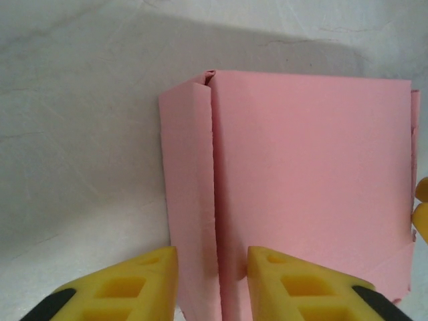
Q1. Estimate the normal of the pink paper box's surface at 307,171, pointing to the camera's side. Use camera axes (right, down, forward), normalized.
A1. x=0.52, y=0.06, z=-0.85

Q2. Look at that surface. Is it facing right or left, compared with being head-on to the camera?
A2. right

